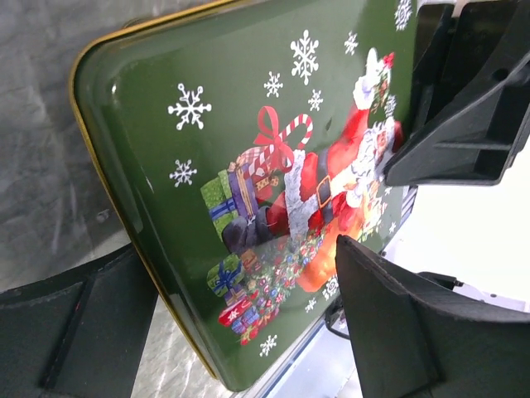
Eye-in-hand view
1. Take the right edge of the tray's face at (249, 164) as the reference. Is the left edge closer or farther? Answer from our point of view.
Closer.
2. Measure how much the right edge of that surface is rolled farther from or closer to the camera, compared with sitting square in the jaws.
42 deg farther.
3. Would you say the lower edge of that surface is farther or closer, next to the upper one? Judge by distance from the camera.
Farther.
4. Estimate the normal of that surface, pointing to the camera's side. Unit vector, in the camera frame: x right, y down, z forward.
(0.66, 0.32, -0.67)
